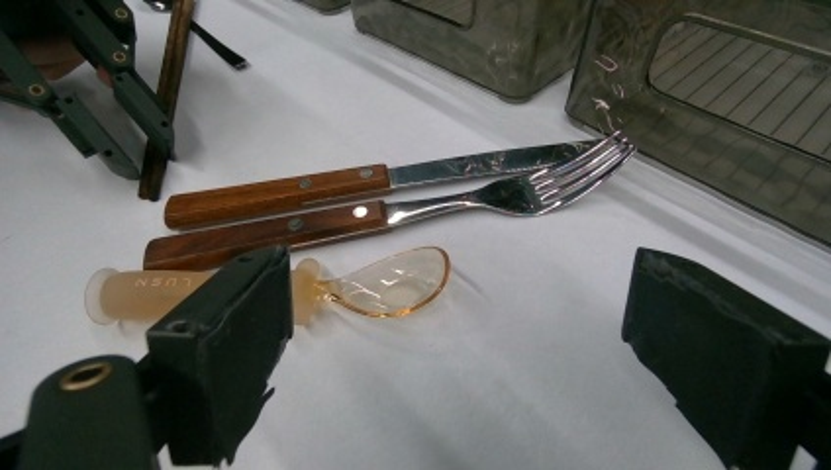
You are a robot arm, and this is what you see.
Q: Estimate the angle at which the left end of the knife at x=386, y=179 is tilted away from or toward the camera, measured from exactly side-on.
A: 4 deg toward
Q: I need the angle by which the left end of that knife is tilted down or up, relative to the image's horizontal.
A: 9 deg down
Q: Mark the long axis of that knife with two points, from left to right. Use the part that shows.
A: x=163, y=213 and x=599, y=146
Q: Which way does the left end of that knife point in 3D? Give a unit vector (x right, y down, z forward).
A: x=-0.98, y=0.16, z=-0.11
